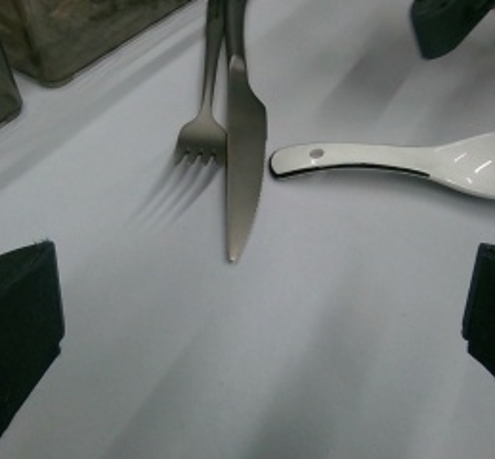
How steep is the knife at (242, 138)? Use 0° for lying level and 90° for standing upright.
1°

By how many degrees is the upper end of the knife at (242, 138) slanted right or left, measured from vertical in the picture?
left by 2°

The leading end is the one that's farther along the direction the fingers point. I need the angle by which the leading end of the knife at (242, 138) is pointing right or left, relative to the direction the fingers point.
0°

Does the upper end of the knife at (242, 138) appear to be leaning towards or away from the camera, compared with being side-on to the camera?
away

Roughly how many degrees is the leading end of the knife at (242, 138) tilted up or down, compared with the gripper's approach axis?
up by 37°

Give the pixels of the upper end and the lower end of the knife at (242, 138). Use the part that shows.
(237, 0) and (246, 261)

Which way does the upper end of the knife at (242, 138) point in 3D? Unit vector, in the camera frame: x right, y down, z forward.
[-0.03, -0.82, 0.57]

